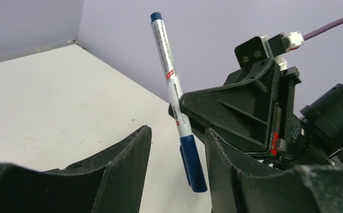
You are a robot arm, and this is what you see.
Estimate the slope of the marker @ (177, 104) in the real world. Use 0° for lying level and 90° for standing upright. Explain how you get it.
Ends: upper (155, 12); lower (199, 193)
Axis, lower to upper (right, down, forward): (-0.23, -0.97, 0.12)
Up: (0.41, -0.71, -0.57)
Result: 32°
